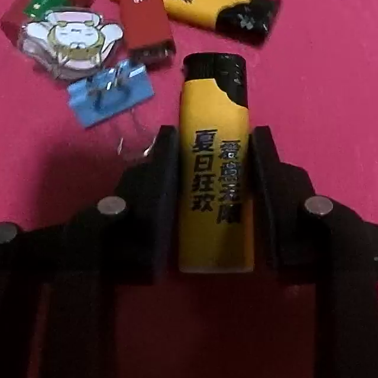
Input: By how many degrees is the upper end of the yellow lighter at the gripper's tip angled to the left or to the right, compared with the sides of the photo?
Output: 3° left
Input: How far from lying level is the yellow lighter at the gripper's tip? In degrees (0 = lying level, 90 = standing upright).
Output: 2°
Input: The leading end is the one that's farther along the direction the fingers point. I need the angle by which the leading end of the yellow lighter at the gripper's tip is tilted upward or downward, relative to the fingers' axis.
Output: 42° up
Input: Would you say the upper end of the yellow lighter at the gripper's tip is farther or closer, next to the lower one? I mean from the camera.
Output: farther
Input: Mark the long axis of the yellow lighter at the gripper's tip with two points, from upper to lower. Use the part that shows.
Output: (211, 52) and (221, 273)
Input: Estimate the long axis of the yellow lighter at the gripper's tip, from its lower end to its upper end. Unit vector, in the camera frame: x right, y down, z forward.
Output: [-0.02, -0.98, 0.18]
